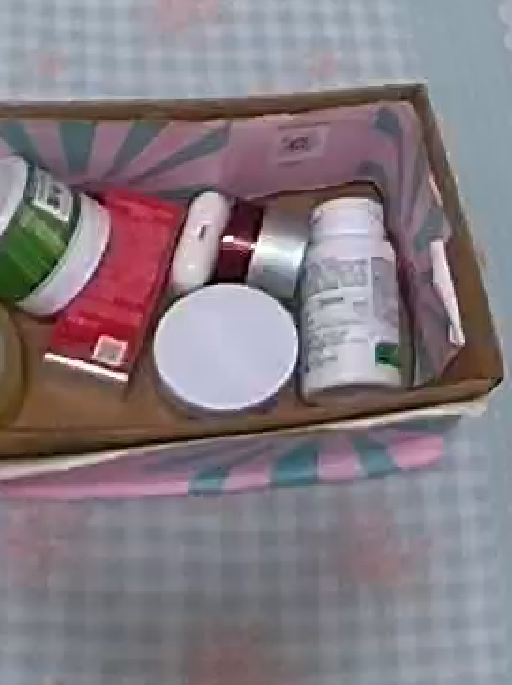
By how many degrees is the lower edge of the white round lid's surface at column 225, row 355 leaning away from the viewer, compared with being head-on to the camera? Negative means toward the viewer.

-18

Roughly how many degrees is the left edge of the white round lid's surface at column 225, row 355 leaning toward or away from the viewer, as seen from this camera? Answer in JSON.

{"direction": "toward", "degrees": 4}

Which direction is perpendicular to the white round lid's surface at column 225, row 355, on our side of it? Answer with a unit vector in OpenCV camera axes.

x=0.09, y=-0.31, z=-0.95

